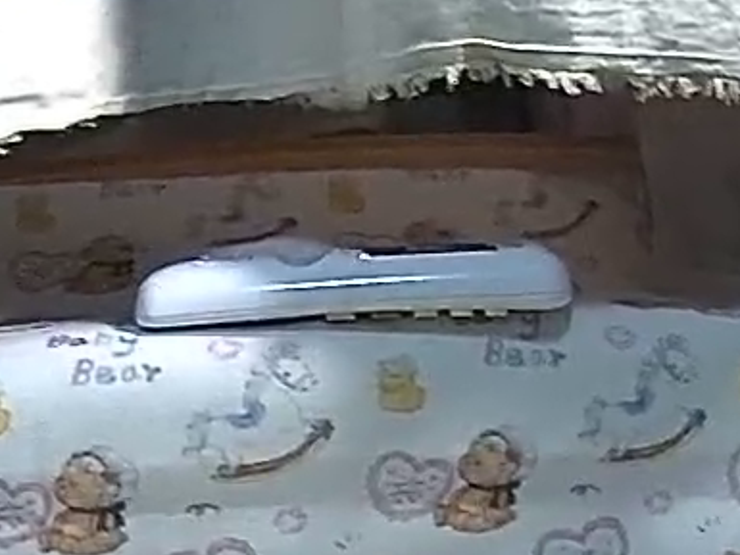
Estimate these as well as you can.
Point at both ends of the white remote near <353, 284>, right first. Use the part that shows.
<573, 284> and <133, 293>
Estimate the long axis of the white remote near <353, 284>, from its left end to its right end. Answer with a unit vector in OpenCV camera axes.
[1.00, -0.03, 0.01]
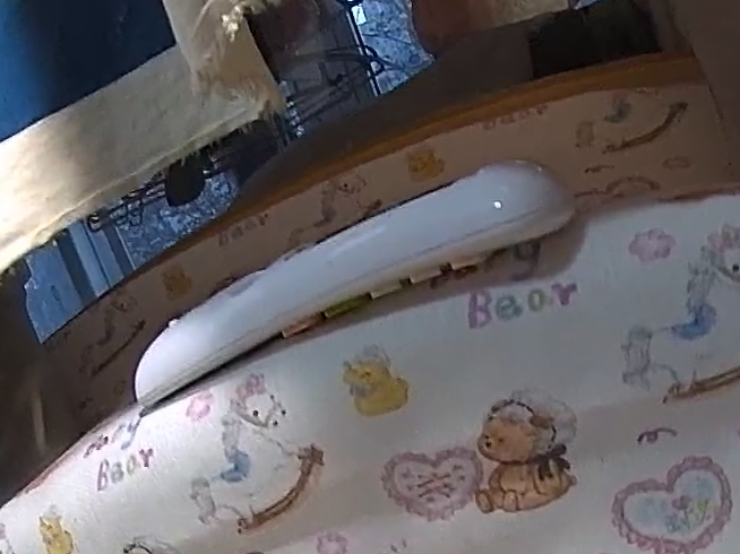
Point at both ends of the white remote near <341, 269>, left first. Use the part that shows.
<130, 386> and <568, 187>
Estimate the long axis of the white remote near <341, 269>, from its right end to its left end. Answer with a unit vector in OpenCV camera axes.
[-0.84, 0.34, 0.42]
